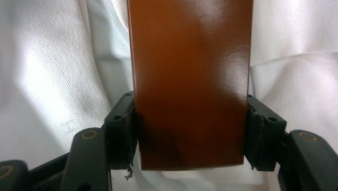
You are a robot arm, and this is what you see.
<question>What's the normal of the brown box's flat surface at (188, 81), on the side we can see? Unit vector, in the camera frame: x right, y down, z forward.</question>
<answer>(-0.01, 0.21, -0.98)</answer>
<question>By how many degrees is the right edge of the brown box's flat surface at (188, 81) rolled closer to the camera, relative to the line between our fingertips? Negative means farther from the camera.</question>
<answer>1</answer>
